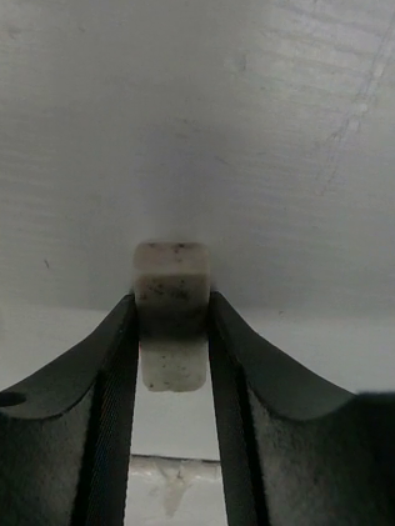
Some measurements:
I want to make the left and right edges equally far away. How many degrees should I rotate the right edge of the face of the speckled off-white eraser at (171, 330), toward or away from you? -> Turn it 2° toward me.
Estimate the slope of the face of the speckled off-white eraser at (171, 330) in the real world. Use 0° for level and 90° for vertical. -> 4°.
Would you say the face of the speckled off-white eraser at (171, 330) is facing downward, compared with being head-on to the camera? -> Yes.
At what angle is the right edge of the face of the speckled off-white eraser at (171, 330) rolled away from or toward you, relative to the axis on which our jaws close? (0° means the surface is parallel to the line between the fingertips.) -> 2° away.
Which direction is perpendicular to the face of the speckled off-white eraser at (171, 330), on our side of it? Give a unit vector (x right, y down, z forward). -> (0.06, 0.62, -0.78)
